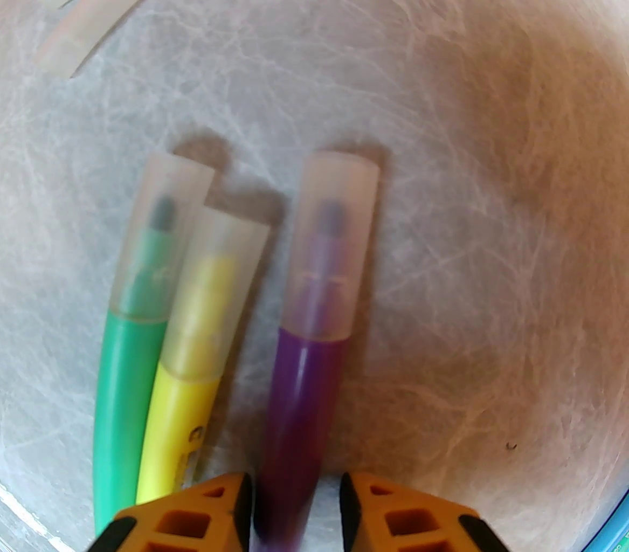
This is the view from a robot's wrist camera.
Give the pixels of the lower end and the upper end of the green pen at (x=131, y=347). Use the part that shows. (x=114, y=537) and (x=181, y=157)
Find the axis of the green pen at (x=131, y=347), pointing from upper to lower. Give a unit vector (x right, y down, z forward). (-0.32, 0.94, 0.10)
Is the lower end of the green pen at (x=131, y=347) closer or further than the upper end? further
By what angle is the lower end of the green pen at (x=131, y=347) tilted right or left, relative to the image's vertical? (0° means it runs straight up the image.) left by 10 deg
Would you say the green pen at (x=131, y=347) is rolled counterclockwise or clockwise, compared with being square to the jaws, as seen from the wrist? clockwise
